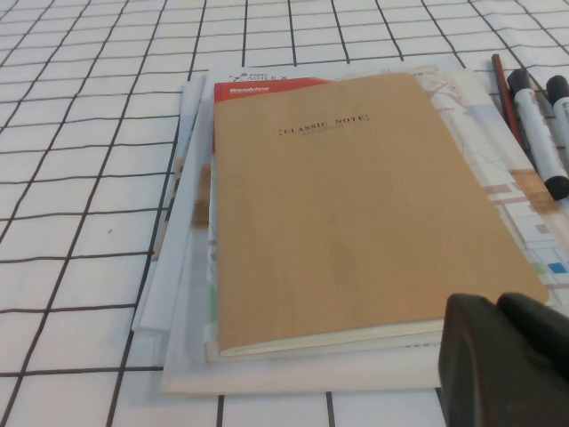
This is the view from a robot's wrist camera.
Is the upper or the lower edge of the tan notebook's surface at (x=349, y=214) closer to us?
Lower.

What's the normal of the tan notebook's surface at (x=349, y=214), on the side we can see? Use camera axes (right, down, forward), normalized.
[-0.09, -0.73, -0.67]

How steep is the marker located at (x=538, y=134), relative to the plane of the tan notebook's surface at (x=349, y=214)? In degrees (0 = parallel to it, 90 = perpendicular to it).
2°.

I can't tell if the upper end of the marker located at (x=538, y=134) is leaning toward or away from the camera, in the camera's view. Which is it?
Away.

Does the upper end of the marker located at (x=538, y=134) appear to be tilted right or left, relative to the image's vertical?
Left.

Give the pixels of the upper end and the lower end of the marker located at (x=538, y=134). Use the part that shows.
(x=515, y=70) and (x=561, y=199)

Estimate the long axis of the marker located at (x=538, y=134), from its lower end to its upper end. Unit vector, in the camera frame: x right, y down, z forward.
[0.14, -0.65, 0.74]

